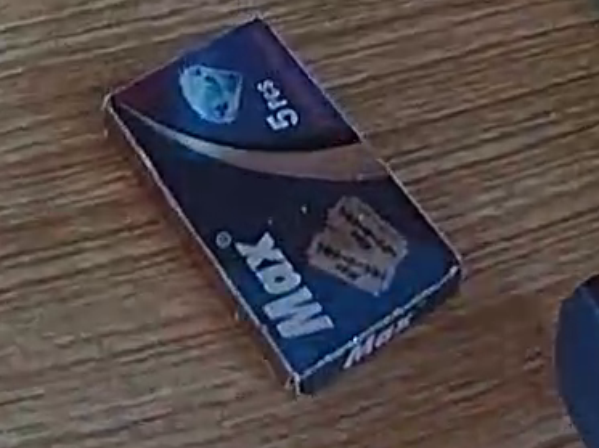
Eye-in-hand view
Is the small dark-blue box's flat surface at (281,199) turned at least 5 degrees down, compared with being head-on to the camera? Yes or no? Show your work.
Normal (right, down, forward): x=0.06, y=-0.39, z=-0.92
Result: no
